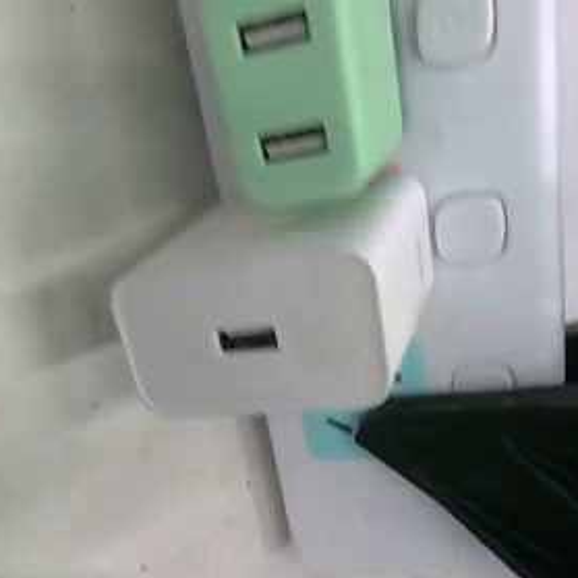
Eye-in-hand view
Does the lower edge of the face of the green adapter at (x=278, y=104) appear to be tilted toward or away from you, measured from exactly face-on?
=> away
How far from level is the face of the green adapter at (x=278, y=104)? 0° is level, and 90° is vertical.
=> 67 degrees
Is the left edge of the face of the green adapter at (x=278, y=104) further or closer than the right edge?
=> further
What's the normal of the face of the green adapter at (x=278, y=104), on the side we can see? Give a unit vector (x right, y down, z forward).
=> (-0.20, 0.33, -0.92)
